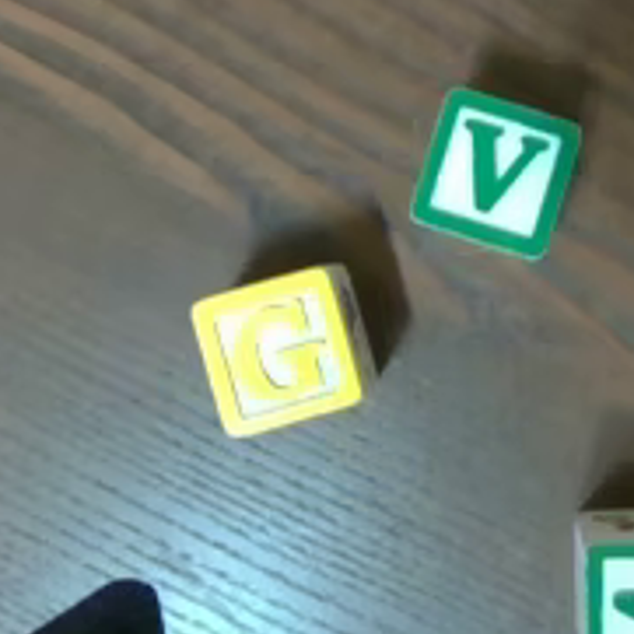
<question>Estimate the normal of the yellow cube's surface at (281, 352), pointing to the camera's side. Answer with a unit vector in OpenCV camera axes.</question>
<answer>[-0.14, 0.07, -0.99]</answer>
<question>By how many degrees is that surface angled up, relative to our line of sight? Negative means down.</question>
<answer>-6</answer>
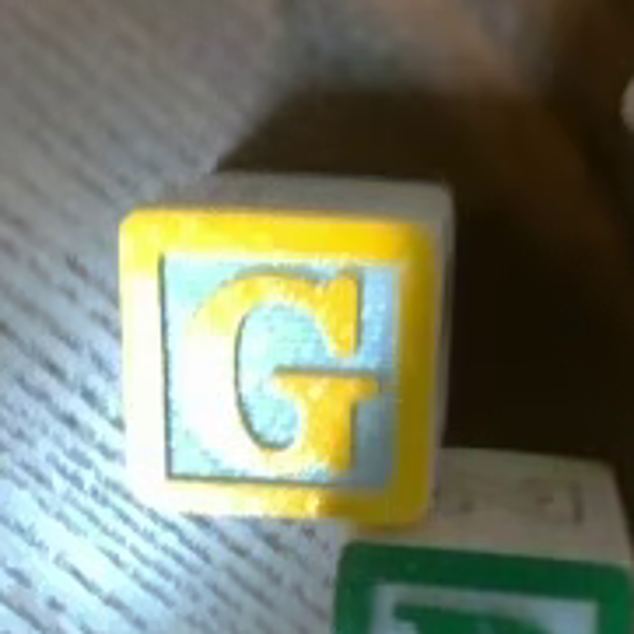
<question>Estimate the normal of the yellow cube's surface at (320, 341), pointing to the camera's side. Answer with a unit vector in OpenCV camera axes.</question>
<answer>[-0.23, 0.24, -0.94]</answer>
